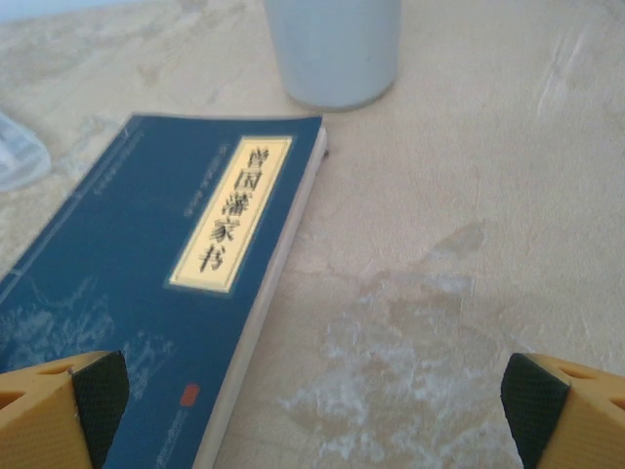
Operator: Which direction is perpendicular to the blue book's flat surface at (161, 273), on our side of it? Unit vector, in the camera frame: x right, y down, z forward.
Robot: [-0.17, -0.58, -0.79]
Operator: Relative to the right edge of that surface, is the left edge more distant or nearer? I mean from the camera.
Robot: more distant
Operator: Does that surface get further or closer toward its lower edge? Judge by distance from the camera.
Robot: closer
